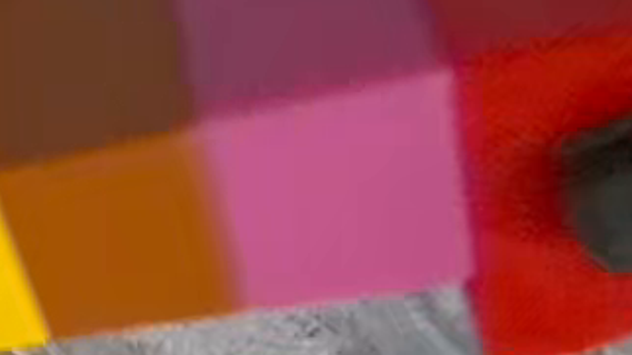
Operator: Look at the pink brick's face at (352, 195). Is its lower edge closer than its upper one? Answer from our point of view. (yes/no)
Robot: no
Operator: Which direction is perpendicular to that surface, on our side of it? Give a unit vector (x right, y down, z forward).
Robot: [0.20, 0.66, -0.73]
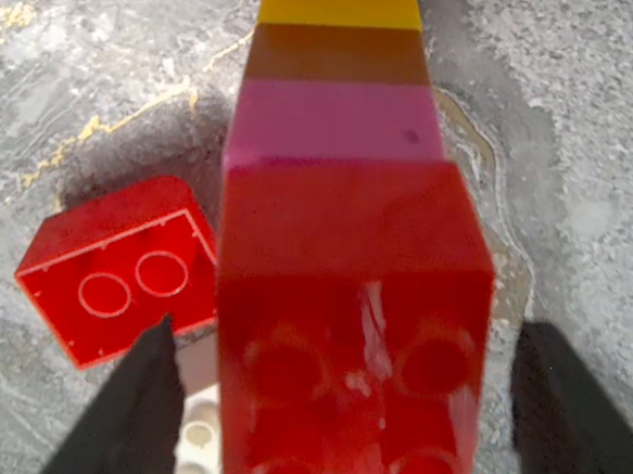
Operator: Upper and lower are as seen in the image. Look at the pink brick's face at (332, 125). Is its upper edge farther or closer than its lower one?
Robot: farther
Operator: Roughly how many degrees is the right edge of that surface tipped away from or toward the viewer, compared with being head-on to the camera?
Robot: away from the viewer by 5°
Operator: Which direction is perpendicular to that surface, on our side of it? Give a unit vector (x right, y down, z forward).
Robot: [0.04, -0.73, -0.68]
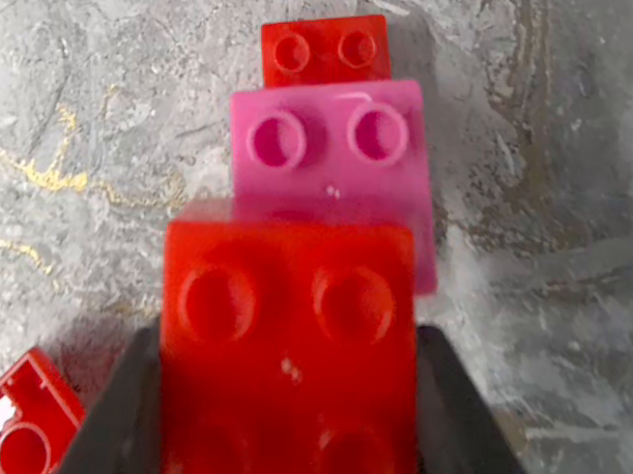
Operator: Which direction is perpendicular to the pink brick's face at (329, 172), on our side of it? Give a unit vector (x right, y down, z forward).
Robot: [-0.02, 0.25, -0.97]
